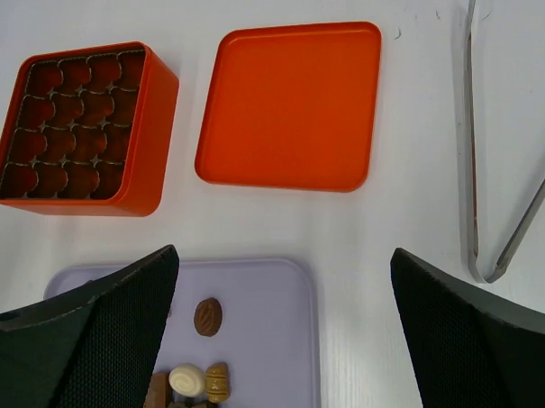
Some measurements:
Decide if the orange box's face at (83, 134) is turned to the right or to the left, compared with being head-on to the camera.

to the left

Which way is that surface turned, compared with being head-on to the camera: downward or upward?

upward

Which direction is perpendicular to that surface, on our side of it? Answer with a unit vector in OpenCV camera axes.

(-0.33, -0.26, -0.91)

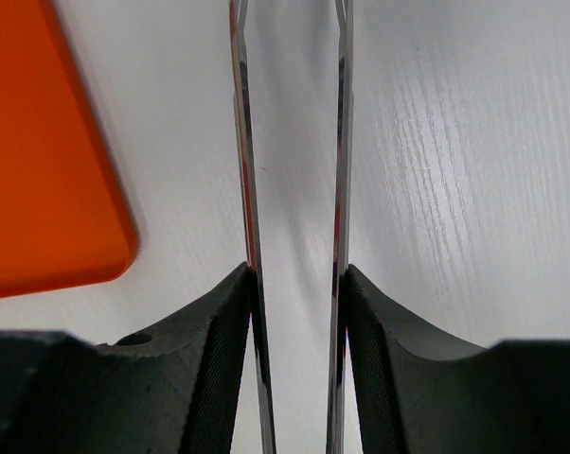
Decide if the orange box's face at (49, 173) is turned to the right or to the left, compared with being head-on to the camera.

to the left

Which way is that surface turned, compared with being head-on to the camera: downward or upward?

downward

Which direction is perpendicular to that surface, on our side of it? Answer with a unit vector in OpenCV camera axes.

(-0.12, 0.34, -0.93)

